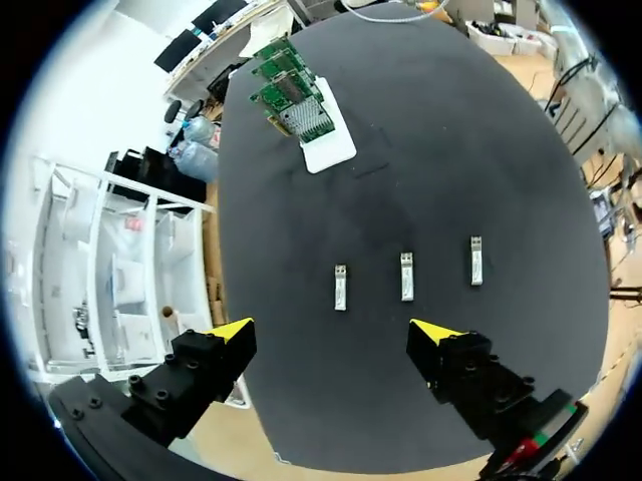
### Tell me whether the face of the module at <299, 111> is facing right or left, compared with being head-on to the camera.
right

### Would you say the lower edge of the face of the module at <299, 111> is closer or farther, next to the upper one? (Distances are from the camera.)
farther

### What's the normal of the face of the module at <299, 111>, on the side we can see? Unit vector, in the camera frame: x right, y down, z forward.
[0.20, 0.92, -0.34]

